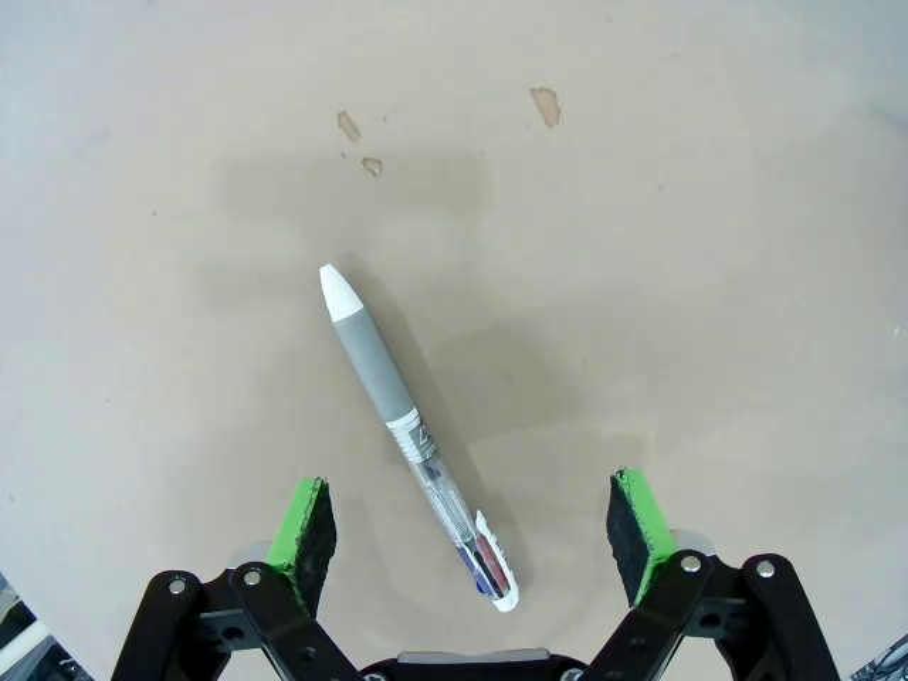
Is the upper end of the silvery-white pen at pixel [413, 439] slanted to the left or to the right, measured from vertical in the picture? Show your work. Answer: Ends: upper [322, 267]; lower [512, 608]
Result: left
